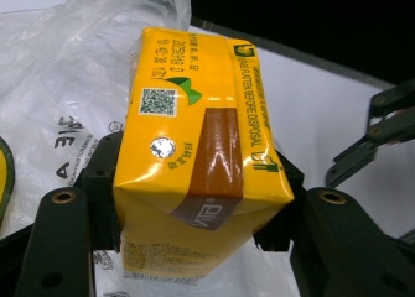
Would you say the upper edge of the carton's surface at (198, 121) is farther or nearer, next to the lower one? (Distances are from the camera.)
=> Farther.
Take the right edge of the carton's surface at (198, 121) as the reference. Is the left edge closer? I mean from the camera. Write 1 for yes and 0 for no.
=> 1
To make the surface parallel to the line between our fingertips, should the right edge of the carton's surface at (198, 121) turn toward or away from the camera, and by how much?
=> Turn it toward the camera by 4°.
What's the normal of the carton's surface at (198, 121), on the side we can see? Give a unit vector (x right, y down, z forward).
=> [0.23, -0.52, -0.82]
